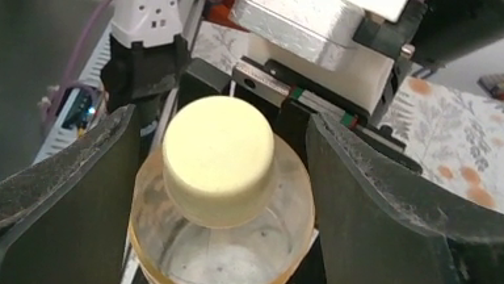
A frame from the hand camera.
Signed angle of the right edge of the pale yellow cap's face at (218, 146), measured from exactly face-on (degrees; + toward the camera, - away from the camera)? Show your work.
Normal (right, down, forward): x=0.05, y=-0.45, z=-0.89
Result: 0
